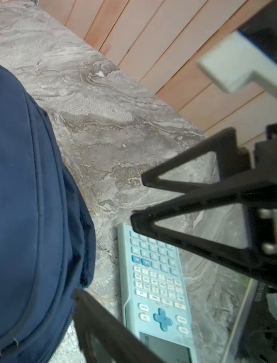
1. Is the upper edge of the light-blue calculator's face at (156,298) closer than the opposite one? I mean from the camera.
No
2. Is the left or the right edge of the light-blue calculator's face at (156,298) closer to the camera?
Left
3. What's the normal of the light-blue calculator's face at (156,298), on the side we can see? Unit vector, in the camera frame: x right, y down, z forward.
x=0.64, y=-0.47, z=-0.61
